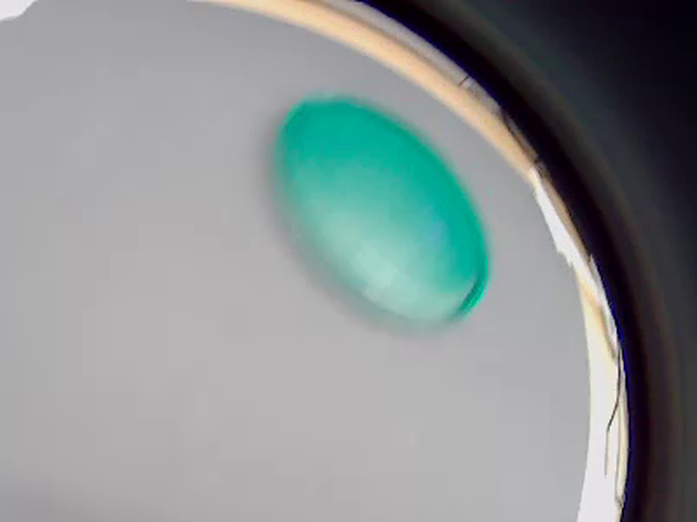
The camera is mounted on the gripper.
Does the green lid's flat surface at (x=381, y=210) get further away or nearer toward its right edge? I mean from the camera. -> Further away.
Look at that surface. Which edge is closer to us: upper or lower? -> Lower.
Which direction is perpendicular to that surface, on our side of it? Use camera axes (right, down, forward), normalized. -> x=0.39, y=-0.32, z=-0.87
